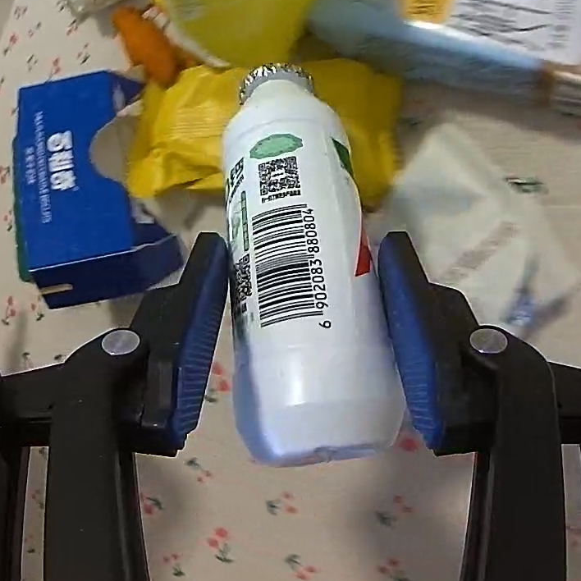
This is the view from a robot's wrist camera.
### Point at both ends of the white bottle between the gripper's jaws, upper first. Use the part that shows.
<273, 64> and <326, 461>

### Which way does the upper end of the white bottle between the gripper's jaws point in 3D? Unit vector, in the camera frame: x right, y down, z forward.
(-0.11, -0.94, 0.31)

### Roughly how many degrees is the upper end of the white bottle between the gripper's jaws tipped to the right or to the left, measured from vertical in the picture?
8° left.

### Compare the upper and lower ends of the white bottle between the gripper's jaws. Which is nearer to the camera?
Lower.

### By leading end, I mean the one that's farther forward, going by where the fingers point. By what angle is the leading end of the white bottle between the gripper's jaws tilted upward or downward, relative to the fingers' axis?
38° up.

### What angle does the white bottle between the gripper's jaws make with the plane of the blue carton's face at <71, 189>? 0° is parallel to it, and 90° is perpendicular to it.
8°.

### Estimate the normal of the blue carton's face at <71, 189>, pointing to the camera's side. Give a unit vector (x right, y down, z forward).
(0.18, -0.19, -0.97)

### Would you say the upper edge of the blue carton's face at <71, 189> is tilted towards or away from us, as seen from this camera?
Away.

